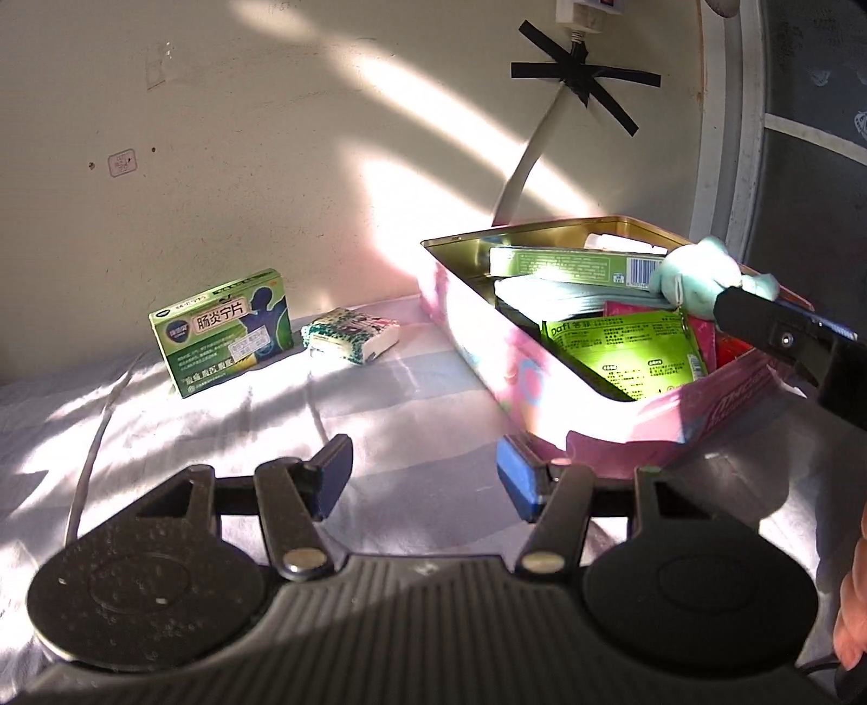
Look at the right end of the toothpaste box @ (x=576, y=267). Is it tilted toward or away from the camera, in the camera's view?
Toward the camera
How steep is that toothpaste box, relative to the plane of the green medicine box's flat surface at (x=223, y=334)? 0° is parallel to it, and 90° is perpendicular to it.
75 degrees
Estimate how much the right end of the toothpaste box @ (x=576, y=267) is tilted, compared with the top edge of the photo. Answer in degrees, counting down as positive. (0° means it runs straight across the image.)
6
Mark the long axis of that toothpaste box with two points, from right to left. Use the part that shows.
(x=661, y=277) and (x=489, y=259)
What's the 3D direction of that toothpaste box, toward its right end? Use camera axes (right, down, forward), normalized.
(0.71, 0.20, -0.68)
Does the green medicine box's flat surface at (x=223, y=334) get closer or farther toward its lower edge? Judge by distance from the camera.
Farther
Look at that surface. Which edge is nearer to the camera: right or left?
The left edge
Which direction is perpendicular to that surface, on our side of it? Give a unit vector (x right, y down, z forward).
(0.70, 0.43, -0.57)
